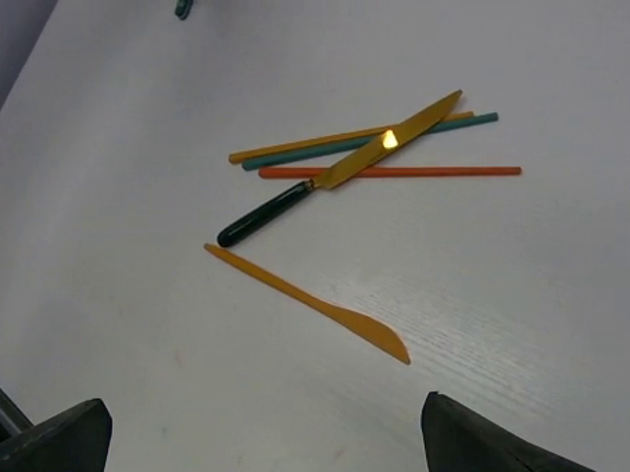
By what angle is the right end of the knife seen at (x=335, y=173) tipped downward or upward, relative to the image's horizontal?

up by 30 degrees

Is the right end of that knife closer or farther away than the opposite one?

closer

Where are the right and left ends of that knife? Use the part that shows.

(x=464, y=98) and (x=217, y=241)

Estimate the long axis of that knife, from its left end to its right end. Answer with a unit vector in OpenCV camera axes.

(0.86, -0.46, -0.24)

